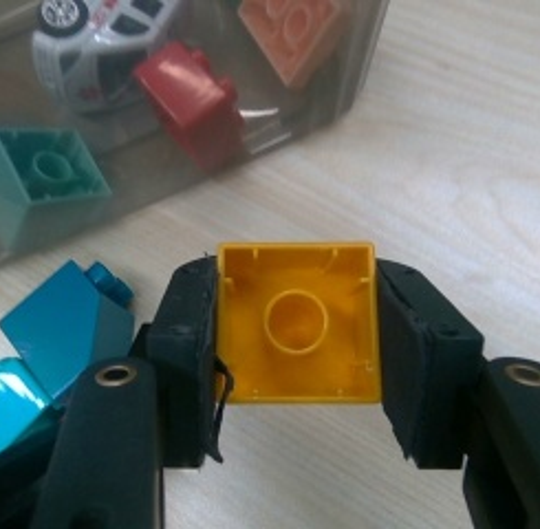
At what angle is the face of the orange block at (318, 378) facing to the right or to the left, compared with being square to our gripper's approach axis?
3° to the left
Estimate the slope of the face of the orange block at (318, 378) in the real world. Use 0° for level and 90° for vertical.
5°
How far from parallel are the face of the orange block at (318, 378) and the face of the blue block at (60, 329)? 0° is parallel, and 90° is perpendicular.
3°
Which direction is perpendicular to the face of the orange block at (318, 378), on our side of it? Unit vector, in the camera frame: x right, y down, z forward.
x=0.00, y=-0.30, z=-0.95
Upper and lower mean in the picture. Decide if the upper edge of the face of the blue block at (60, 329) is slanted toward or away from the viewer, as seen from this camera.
away from the viewer
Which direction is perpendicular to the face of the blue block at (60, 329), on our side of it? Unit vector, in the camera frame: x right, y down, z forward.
x=-0.05, y=-0.33, z=-0.94
